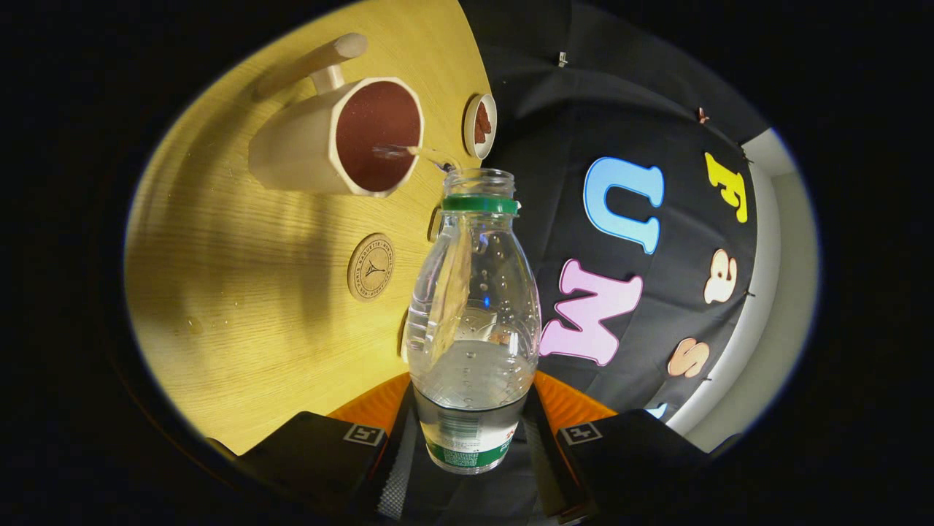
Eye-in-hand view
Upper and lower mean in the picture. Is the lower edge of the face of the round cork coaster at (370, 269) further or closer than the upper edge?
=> further
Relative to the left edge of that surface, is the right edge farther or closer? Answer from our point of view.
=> farther
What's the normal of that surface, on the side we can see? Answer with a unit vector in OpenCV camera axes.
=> [0.96, 0.13, -0.25]
